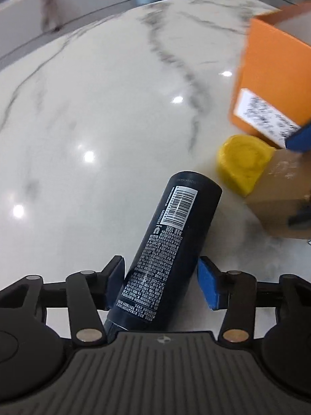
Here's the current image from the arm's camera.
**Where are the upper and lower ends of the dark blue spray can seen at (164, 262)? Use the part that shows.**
(203, 174) and (124, 347)

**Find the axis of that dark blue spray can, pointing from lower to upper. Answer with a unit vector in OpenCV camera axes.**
[0.42, -0.85, 0.31]

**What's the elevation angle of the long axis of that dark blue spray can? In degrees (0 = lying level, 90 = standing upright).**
2 degrees.

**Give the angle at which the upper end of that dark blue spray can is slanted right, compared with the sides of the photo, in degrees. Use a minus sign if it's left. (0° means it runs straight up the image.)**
25

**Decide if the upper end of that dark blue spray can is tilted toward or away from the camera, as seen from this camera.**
Away.

